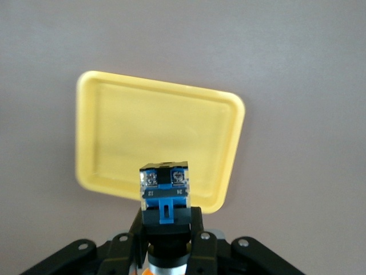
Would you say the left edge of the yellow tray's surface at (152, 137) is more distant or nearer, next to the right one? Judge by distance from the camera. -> More distant
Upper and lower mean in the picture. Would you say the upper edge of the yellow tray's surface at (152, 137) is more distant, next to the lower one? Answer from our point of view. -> No
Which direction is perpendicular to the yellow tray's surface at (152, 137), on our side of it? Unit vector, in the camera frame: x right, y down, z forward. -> (-0.12, 0.27, -0.96)
